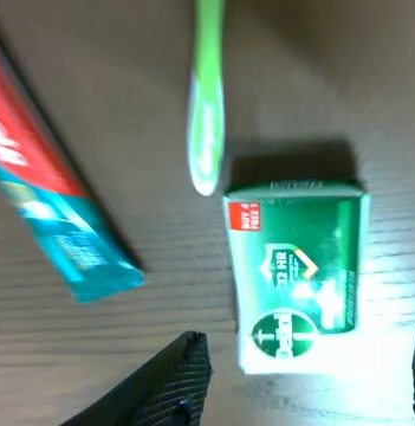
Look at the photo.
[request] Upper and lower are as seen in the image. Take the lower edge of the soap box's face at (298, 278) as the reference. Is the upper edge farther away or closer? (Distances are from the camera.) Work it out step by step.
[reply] Normal (right, down, forward): (-0.22, 0.31, -0.92)
Result: Closer
